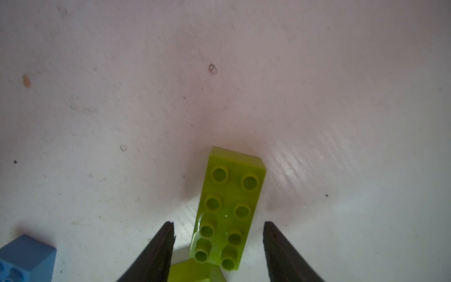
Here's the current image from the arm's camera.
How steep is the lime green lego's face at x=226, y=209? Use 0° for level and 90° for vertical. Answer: 2°.
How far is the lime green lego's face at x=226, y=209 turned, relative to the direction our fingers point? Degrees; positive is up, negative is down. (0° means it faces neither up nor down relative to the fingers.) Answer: 15
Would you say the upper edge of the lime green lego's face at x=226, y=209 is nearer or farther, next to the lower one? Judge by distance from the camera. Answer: Nearer.
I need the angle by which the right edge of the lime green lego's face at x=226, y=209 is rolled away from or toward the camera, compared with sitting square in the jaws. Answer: 8° toward the camera.
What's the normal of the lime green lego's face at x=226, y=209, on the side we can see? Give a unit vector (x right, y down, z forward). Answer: x=-0.07, y=0.20, z=-0.98
